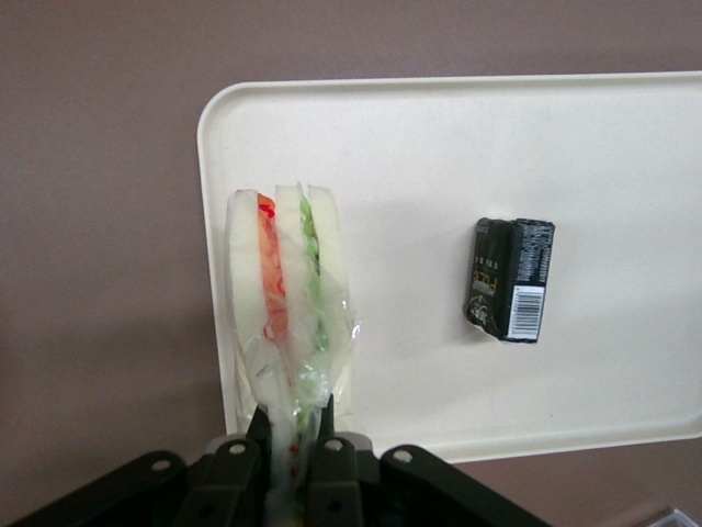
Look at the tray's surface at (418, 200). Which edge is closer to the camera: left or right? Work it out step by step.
Normal (right, down, forward): [0.08, 0.13, -0.99]
Result: left
